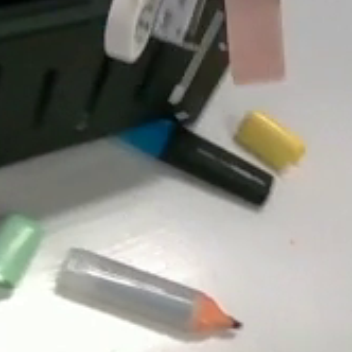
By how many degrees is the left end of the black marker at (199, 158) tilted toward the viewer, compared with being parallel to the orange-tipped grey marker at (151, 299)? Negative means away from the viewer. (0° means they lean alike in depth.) 1
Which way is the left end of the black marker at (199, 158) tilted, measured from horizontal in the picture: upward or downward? upward
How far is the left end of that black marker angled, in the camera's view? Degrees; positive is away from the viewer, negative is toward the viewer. -7
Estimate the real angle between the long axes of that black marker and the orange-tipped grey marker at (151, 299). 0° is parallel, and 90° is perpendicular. 6 degrees
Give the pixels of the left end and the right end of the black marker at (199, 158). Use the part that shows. (128, 123) and (269, 193)
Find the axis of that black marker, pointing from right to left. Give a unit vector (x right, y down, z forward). [-0.89, -0.43, -0.11]
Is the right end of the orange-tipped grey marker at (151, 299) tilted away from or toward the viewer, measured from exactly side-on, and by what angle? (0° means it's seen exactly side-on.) 6 degrees away from the viewer
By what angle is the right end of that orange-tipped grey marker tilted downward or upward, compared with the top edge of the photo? 19 degrees downward
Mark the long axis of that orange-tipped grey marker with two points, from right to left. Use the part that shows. (239, 328) and (61, 268)
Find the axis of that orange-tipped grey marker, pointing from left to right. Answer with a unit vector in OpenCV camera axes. [0.94, 0.34, 0.08]
